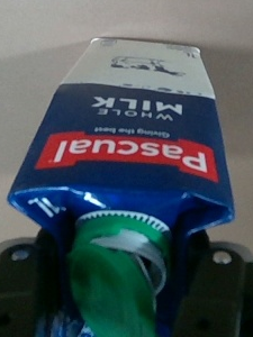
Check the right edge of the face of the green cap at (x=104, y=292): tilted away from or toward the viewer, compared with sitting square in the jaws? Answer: toward the viewer
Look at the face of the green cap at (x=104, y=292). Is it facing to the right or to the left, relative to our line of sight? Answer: to the left
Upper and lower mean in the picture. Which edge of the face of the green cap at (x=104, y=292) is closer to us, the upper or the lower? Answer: the upper edge
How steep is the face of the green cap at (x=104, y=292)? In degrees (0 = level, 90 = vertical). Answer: 29°
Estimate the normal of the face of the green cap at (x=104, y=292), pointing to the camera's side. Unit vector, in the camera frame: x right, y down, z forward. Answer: x=-0.45, y=0.19, z=-0.87
